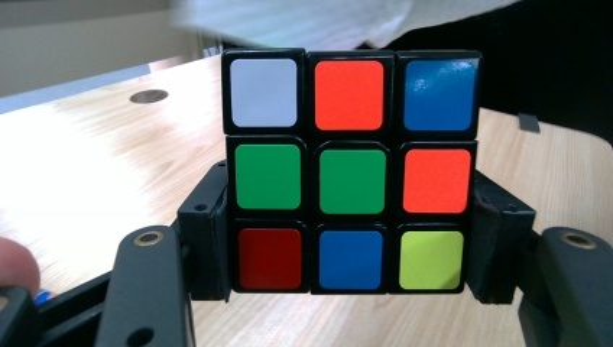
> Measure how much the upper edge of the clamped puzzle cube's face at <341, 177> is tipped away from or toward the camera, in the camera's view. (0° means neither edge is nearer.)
11 deg toward the camera.
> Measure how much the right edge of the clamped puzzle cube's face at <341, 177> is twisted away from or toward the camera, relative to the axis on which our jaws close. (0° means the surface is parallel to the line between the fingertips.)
3 deg toward the camera.
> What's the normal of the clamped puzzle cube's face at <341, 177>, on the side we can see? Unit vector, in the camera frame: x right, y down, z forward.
[-0.04, 0.18, -0.98]
